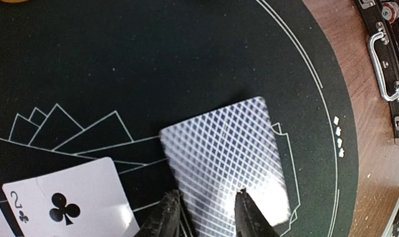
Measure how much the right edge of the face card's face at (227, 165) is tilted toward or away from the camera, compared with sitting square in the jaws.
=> Away by 23 deg
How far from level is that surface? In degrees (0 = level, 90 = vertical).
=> 4 deg
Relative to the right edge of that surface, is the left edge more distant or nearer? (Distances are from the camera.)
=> Nearer
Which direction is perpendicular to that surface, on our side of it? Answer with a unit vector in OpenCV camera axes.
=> (0.34, -0.04, -0.94)
